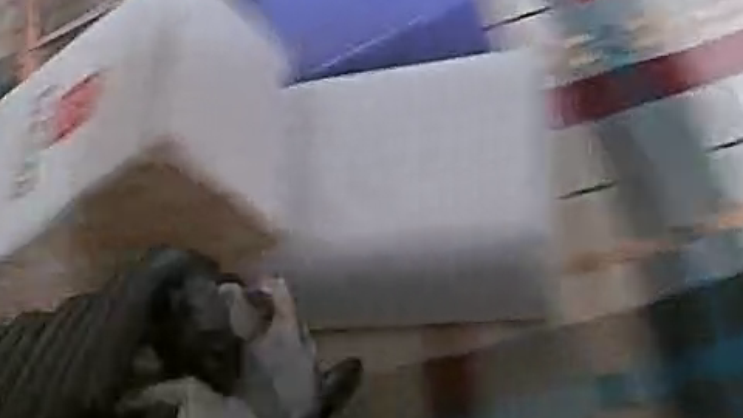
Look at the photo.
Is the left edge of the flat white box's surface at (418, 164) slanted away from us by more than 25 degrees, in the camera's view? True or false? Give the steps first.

Normal (right, down, forward): (-0.24, -0.54, -0.81)
Result: false

